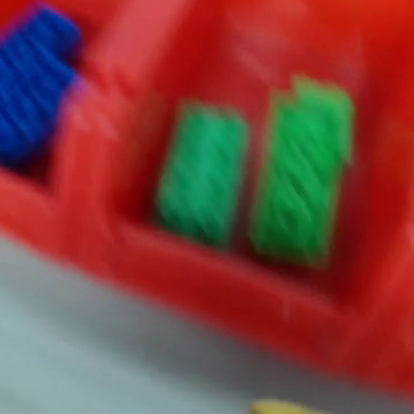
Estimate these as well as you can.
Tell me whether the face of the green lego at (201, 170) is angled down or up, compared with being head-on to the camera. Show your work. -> Normal (right, down, forward): (0.08, -0.35, -0.93)
Result: Up.
